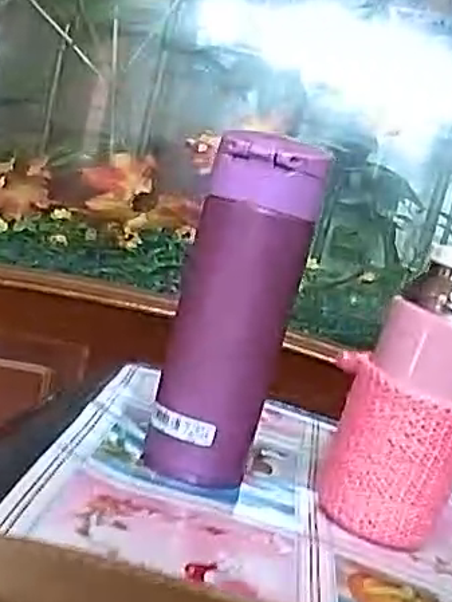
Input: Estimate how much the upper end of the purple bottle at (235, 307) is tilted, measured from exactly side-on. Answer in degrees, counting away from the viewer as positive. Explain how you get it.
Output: Ends: upper (283, 136); lower (185, 482)
Axis, lower to upper (right, down, forward): [0.27, -0.96, -0.10]
Result: -7
